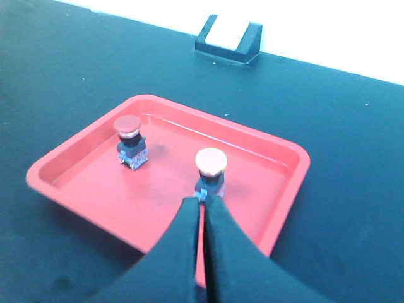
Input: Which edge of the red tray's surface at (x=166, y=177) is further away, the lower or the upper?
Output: Upper
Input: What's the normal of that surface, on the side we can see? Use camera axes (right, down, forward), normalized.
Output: [0.03, -0.75, -0.66]
